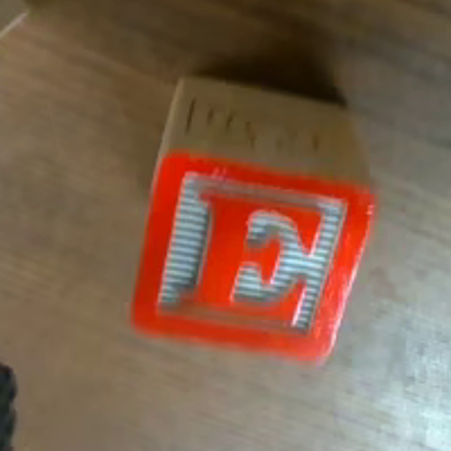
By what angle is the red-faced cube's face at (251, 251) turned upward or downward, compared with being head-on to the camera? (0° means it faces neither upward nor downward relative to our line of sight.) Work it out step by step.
Normal (right, down, forward): [-0.01, 0.49, -0.87]
Result: 31° down
